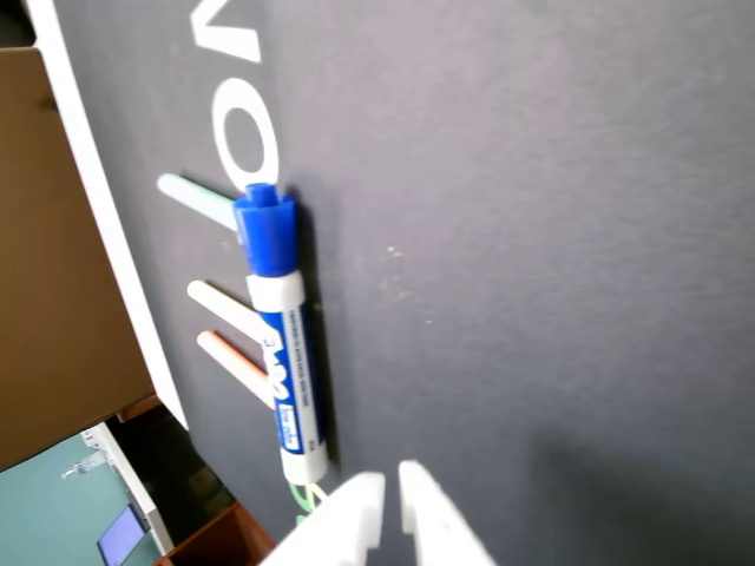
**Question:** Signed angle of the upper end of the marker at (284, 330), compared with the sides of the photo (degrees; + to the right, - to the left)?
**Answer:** -10

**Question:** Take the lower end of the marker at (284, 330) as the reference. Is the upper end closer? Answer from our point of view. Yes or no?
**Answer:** yes

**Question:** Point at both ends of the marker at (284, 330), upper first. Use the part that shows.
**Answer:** (258, 184) and (310, 483)

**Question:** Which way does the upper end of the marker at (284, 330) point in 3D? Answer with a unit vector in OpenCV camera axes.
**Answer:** (-0.05, -0.91, -0.41)

